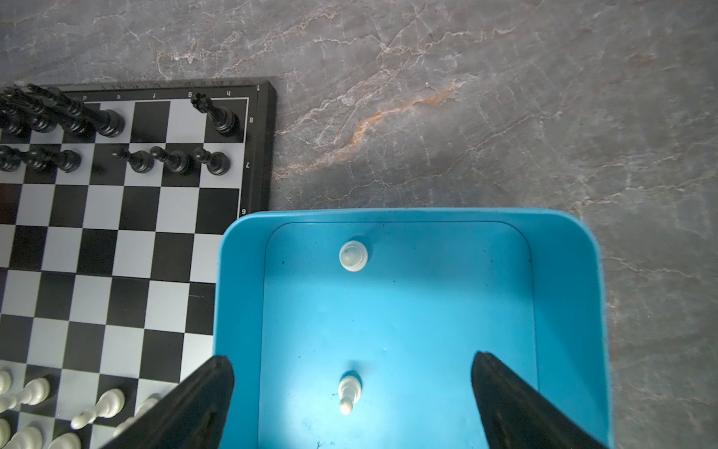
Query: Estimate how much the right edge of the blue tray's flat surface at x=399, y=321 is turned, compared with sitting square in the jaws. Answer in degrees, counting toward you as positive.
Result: 7
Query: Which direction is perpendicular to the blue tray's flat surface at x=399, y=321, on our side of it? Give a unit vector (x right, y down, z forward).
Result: (-0.09, -0.09, -0.99)
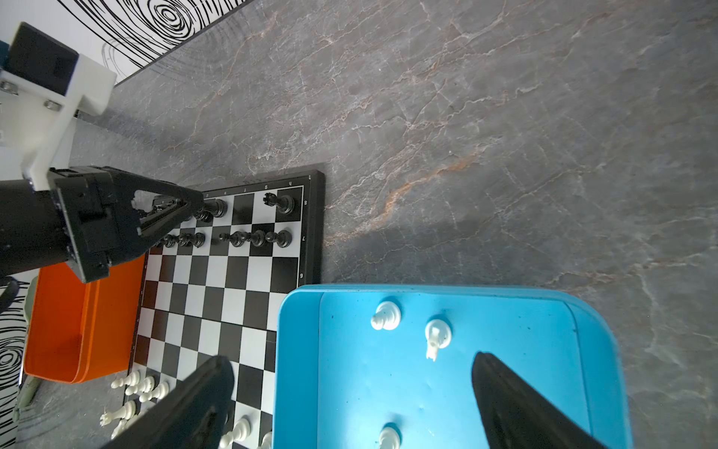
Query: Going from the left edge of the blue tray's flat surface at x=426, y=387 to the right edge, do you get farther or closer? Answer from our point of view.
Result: Closer
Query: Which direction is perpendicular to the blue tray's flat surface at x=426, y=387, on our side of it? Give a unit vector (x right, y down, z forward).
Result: (-0.41, -0.16, -0.90)
